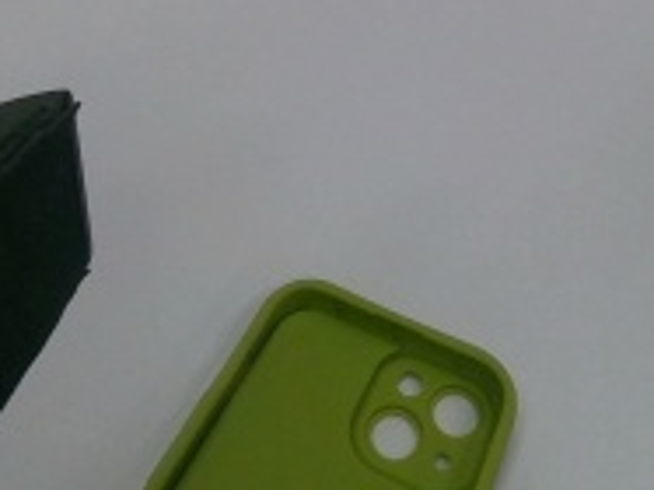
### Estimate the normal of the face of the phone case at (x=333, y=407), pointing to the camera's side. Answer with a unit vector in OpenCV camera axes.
[0.05, -0.55, -0.83]

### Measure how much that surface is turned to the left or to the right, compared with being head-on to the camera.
3° to the right

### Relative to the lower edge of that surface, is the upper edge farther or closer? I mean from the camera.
farther

